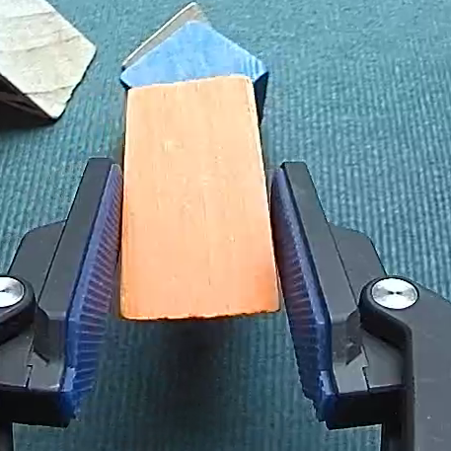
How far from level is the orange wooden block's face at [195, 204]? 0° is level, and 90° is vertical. 10 degrees
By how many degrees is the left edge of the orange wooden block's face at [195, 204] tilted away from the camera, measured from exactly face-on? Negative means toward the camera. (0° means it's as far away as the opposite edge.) 5
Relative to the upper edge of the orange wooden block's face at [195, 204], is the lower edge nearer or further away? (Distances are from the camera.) nearer
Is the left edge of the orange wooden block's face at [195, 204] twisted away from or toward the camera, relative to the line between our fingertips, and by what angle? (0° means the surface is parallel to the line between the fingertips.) away by 6 degrees
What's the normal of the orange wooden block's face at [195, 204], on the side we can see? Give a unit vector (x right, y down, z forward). (-0.04, -0.50, -0.87)
